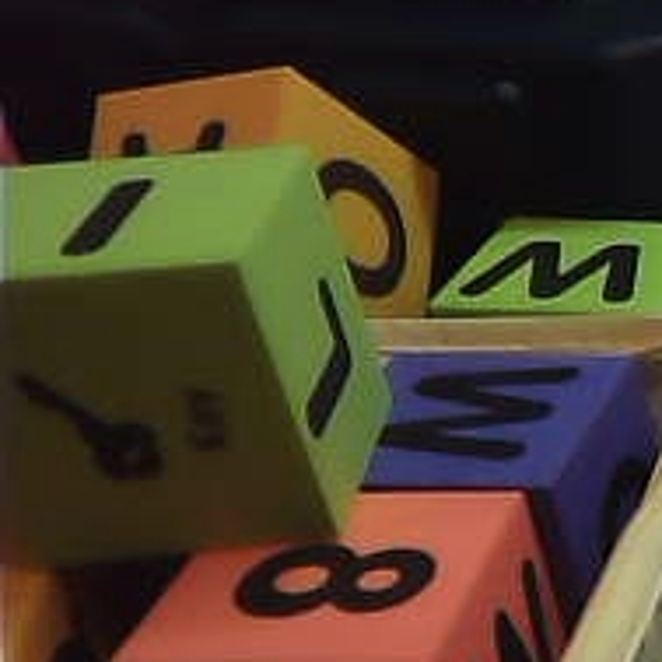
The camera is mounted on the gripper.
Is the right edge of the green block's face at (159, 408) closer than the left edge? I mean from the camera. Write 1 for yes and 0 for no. 1
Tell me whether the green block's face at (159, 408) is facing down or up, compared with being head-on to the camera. down
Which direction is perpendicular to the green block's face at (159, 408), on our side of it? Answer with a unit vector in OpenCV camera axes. x=-0.22, y=0.43, z=-0.87
